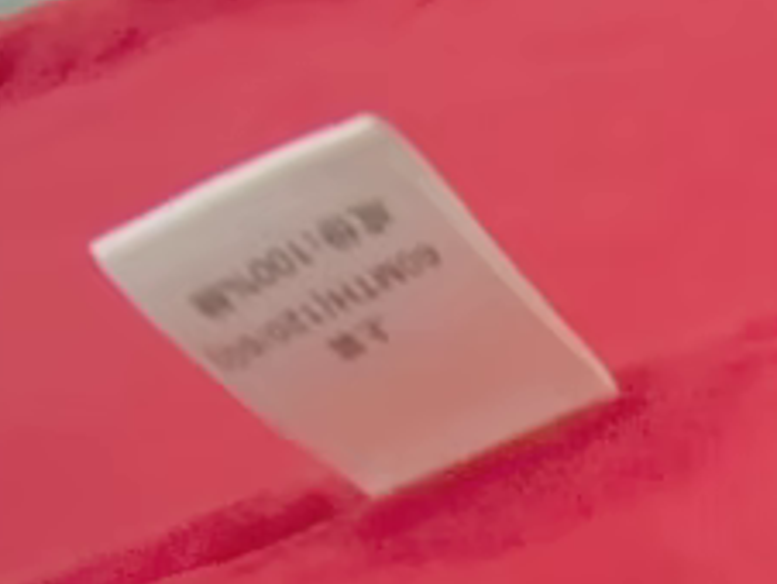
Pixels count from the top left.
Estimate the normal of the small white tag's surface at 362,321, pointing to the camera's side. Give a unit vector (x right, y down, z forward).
x=0.13, y=0.65, z=-0.75
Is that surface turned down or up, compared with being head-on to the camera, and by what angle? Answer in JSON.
{"direction": "down", "degrees": 42}
